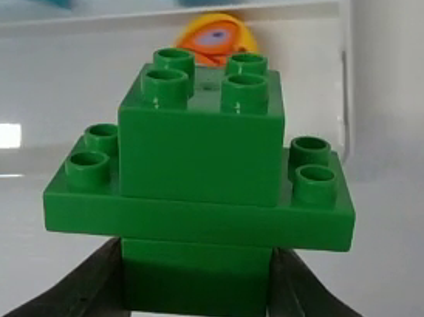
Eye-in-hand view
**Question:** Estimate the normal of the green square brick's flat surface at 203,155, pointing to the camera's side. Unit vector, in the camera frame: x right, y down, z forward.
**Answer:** [-0.07, 0.35, -0.93]

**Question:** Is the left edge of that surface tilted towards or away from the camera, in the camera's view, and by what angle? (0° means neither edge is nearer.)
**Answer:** away by 5 degrees

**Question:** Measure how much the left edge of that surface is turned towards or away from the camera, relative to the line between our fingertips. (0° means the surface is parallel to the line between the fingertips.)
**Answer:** away by 3 degrees

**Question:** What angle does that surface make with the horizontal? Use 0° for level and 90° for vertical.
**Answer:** 20 degrees

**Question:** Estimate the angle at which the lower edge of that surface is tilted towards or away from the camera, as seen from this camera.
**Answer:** away by 20 degrees

